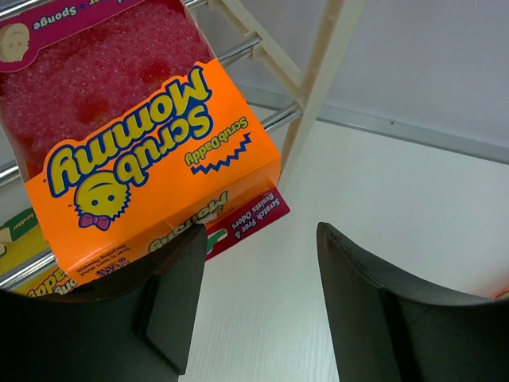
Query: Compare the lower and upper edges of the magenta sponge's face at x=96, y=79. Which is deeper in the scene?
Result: upper
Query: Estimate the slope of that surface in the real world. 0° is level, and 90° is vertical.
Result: 8°
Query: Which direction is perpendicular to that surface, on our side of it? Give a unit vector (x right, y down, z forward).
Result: x=-0.03, y=-0.30, z=-0.95
